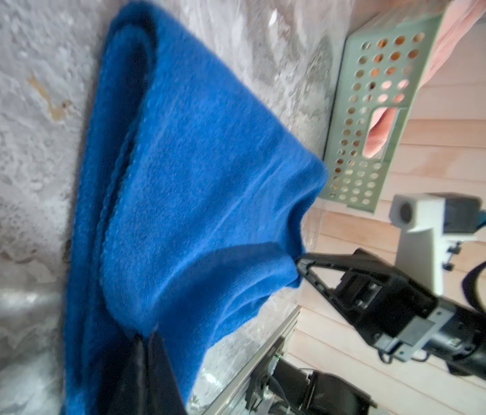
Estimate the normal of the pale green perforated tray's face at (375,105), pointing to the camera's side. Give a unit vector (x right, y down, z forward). x=-0.51, y=0.49, z=-0.71
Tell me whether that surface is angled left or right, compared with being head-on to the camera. Left.
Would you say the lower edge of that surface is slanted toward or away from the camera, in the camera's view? Away from the camera.
